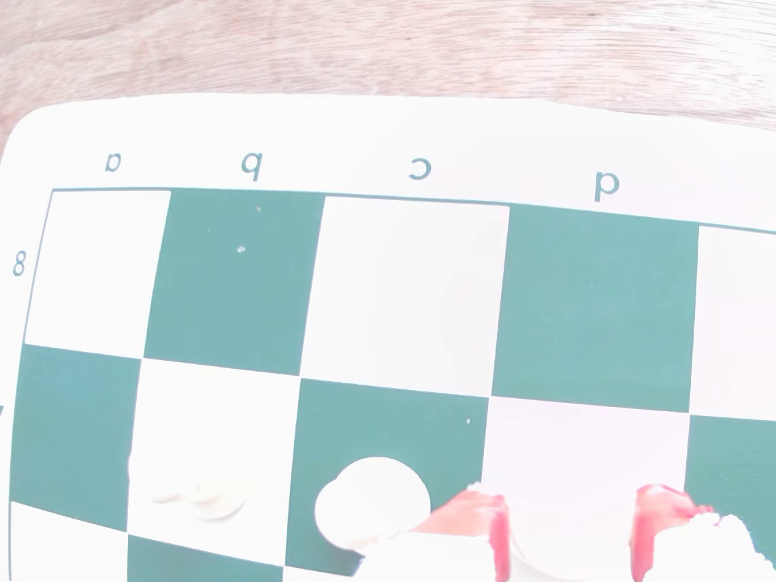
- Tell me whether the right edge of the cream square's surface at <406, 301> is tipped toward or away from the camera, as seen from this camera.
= toward
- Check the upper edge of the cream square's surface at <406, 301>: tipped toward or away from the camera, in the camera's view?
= away
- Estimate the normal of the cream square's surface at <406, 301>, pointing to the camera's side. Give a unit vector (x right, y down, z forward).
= x=-0.18, y=-0.21, z=-0.96
